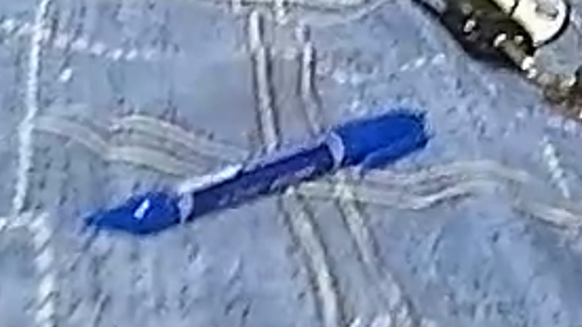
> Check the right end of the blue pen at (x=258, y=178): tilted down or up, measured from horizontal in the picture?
up
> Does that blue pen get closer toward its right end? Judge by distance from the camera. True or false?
false
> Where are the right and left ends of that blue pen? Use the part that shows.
(x=426, y=126) and (x=91, y=237)
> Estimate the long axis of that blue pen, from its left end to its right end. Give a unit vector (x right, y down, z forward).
x=0.61, y=-0.22, z=0.76
